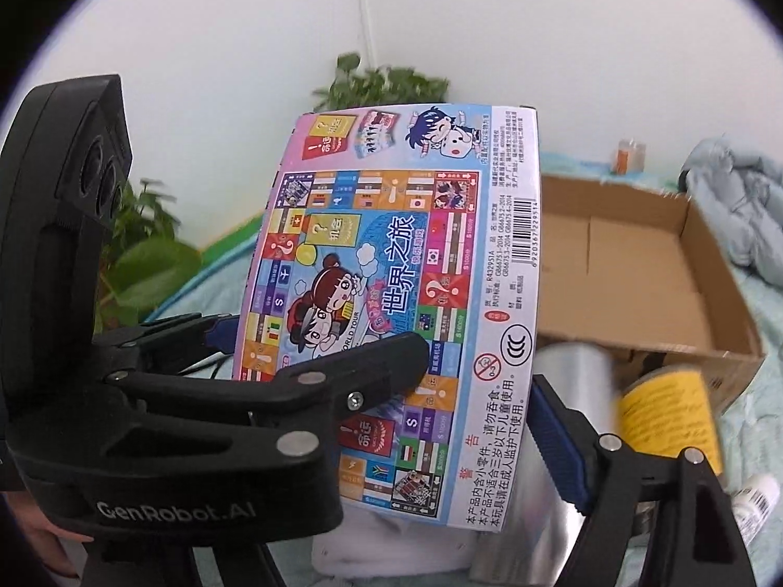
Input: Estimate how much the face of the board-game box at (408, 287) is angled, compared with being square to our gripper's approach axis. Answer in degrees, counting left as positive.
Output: 13
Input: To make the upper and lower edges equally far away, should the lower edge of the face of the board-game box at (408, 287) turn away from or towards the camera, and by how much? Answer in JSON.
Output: {"turn": "away", "degrees": 11}
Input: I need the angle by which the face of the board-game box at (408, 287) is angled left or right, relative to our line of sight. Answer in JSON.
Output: {"direction": "left", "degrees": 14}
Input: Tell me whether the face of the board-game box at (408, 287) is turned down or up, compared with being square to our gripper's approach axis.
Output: up
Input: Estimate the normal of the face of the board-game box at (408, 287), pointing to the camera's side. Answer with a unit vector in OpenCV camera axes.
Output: x=-0.28, y=-0.17, z=-0.94
